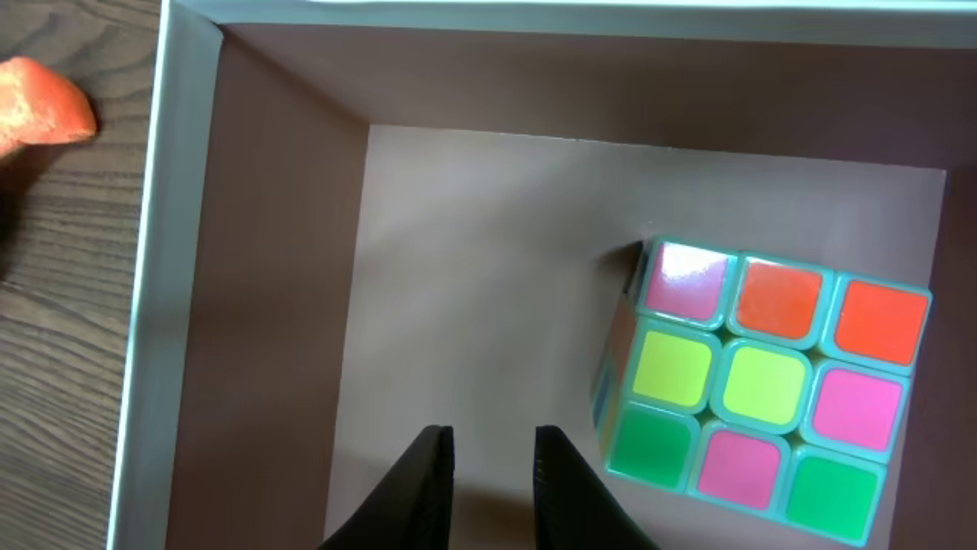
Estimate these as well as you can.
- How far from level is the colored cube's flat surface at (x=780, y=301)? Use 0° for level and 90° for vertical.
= 4 degrees
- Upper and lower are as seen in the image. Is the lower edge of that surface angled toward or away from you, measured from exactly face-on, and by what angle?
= 8 degrees away from me
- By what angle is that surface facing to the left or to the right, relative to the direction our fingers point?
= 13 degrees to the left
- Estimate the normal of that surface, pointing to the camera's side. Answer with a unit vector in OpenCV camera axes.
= (-0.21, 0.08, -0.97)
